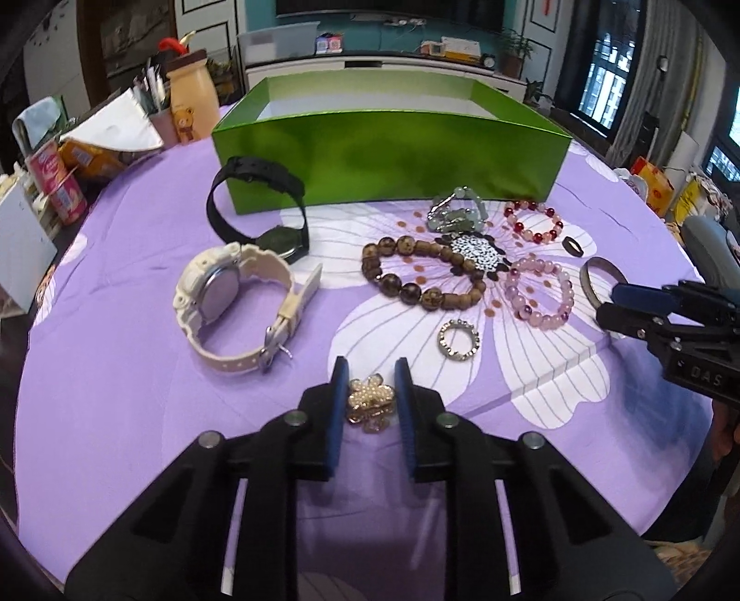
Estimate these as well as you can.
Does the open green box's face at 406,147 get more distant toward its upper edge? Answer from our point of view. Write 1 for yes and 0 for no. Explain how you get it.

Normal (right, down, forward): x=0.14, y=0.82, z=-0.56
Result: 0

